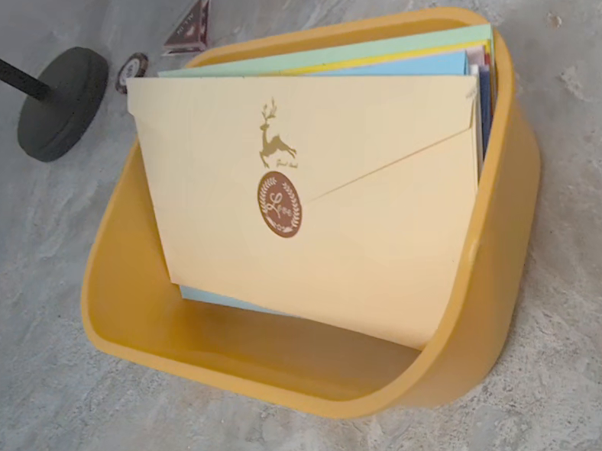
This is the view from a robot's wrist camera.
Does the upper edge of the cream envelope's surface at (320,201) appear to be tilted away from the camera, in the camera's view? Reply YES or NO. NO
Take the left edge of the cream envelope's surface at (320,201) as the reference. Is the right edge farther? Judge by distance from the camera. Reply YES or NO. NO
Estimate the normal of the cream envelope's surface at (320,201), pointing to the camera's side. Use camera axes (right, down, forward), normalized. (-0.72, 0.16, -0.68)
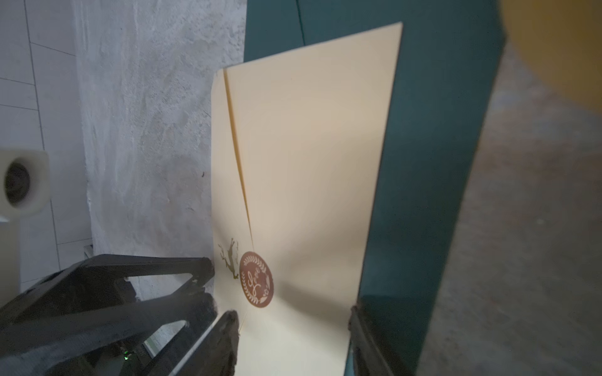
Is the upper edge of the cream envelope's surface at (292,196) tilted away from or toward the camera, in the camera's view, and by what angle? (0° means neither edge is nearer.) 8 deg toward the camera
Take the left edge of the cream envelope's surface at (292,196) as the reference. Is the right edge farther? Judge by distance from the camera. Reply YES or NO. NO
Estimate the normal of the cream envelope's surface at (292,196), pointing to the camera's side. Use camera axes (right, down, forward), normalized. (-0.56, 0.08, -0.83)
